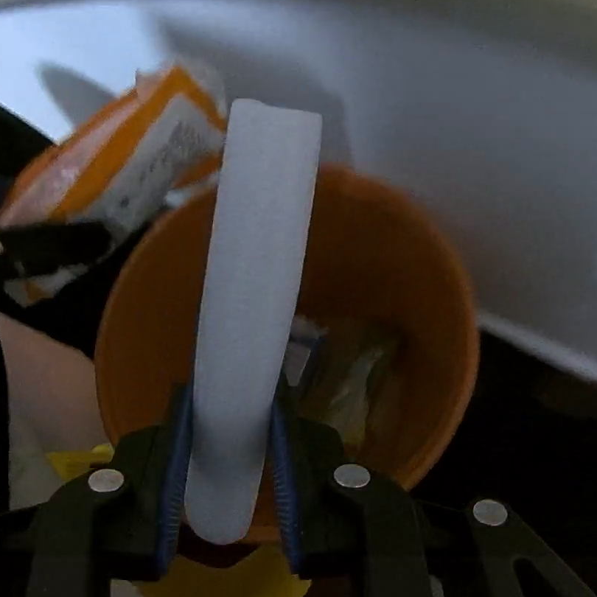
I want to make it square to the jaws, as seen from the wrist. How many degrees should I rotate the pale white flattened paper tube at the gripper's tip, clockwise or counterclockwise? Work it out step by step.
Ends: lower (210,543); upper (278,103)
Axis, upper to lower (right, down, forward): [-0.17, 0.94, 0.28]
Fingers: [-0.14, -0.29, 0.95]
Result: turn it counterclockwise by 7 degrees
